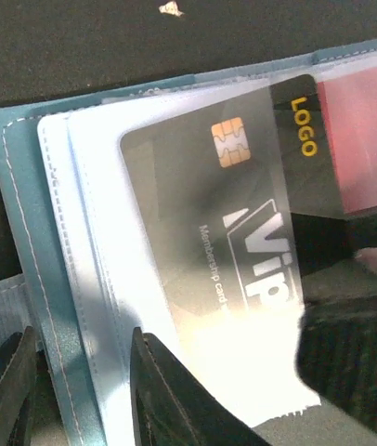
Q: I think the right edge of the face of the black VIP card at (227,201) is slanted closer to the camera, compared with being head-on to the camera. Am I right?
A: nope
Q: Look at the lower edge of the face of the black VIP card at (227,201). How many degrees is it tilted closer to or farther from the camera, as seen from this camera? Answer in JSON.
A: {"direction": "farther", "degrees": 4}
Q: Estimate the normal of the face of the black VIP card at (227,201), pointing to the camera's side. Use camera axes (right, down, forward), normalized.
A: x=0.44, y=0.11, z=-0.89
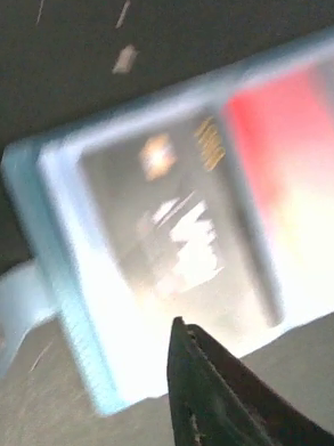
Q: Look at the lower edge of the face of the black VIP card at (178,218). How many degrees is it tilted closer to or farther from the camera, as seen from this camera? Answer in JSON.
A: {"direction": "farther", "degrees": 1}
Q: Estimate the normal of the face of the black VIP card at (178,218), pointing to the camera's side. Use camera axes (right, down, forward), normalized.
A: x=0.37, y=0.03, z=-0.93
